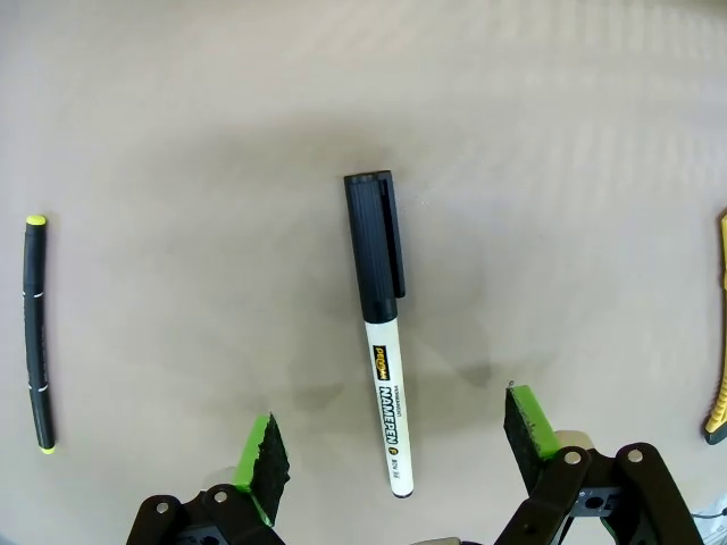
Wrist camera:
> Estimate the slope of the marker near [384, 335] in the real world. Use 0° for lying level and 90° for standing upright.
2°
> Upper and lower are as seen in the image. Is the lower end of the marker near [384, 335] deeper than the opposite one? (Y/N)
Y
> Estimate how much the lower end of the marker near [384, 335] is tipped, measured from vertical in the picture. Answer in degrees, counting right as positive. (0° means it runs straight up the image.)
6
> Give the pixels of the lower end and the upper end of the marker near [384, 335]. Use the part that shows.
[400, 497] and [367, 173]
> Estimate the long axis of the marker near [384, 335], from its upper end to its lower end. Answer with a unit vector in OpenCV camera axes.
x=0.11, y=0.94, z=0.31
